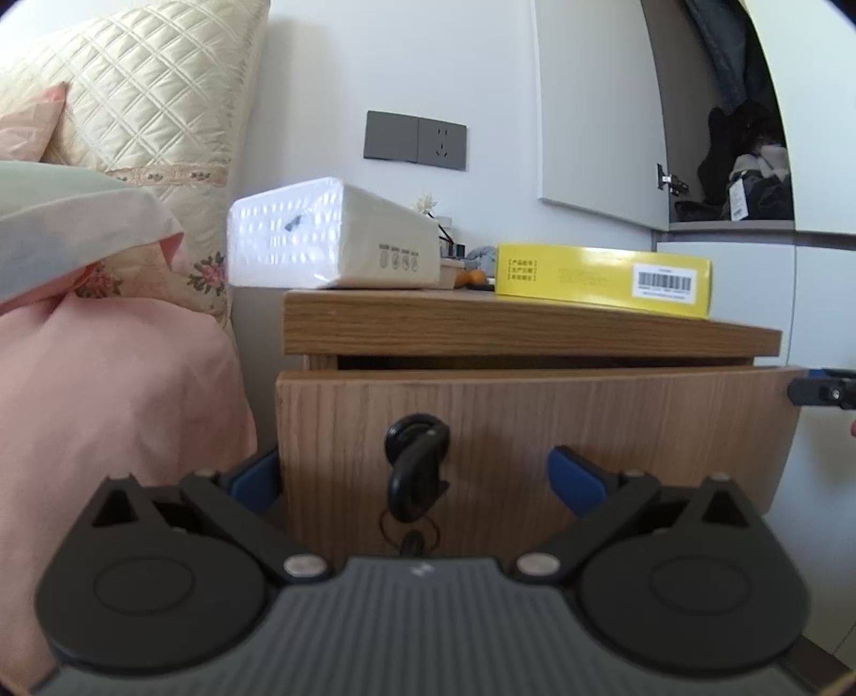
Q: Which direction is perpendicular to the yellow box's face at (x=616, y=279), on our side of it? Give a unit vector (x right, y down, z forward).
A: x=-0.58, y=0.05, z=-0.81
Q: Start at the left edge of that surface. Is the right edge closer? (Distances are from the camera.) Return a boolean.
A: True
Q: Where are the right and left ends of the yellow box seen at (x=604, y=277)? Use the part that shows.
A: (x=712, y=293) and (x=495, y=265)
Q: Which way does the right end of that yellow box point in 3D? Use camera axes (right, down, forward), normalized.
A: x=0.81, y=0.17, z=-0.57
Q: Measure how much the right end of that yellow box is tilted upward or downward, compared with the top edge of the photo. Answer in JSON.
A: {"direction": "down", "degrees": 7}
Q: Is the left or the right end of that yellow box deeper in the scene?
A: Left.
